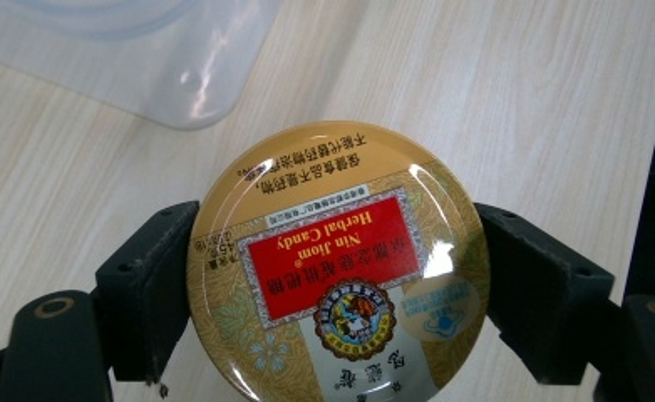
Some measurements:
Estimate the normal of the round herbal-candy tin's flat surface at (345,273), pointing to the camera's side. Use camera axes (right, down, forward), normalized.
(0.11, -0.07, -0.99)
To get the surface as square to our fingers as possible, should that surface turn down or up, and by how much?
turn it 22 degrees down
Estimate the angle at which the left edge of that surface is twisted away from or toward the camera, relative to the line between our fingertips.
2 degrees toward the camera
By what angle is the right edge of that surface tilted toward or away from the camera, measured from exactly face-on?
9 degrees away from the camera
